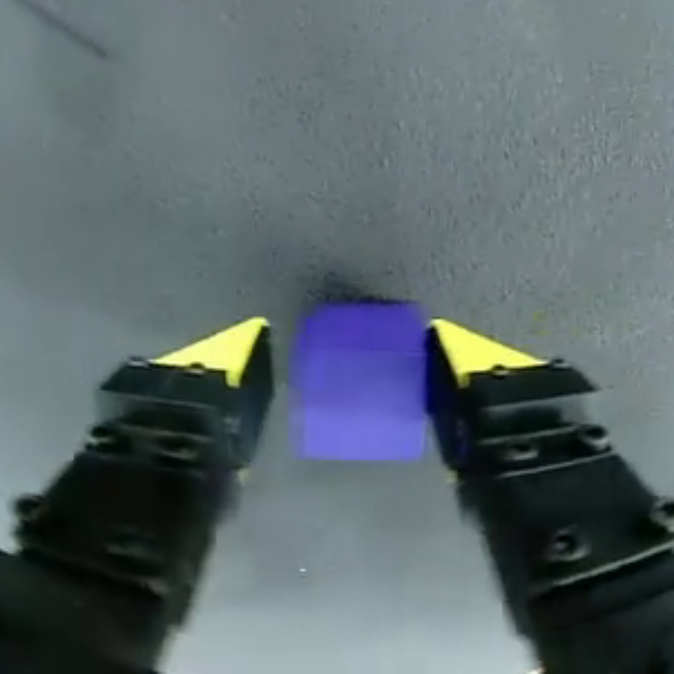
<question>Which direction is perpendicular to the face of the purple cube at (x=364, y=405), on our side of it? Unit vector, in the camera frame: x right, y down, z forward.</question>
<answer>(-0.01, 0.45, -0.89)</answer>
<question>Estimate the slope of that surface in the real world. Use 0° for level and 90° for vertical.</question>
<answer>2°</answer>
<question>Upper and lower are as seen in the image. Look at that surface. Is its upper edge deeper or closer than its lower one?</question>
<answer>closer</answer>
